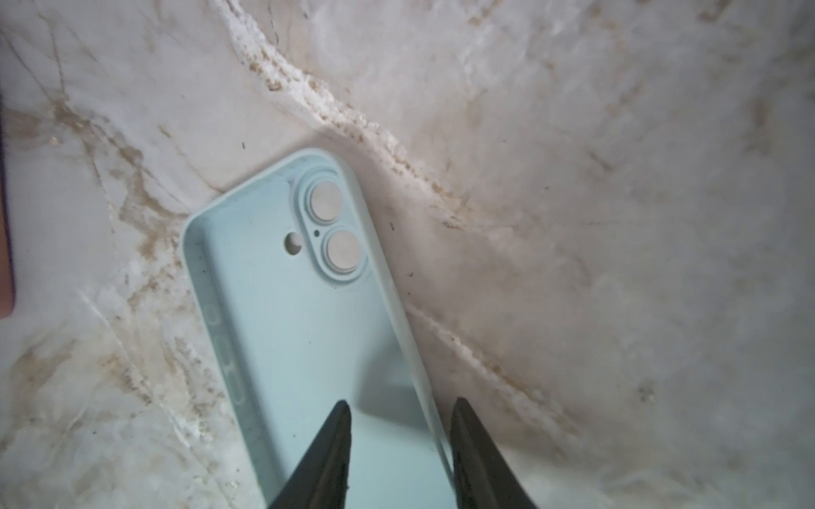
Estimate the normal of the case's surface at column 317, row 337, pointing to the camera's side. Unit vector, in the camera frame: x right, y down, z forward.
[-0.23, 0.08, -0.97]
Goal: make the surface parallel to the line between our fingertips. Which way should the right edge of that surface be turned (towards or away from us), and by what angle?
Turn it away from us by 15°
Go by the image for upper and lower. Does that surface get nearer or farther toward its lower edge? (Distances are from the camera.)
Farther
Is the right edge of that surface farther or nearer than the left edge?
Nearer
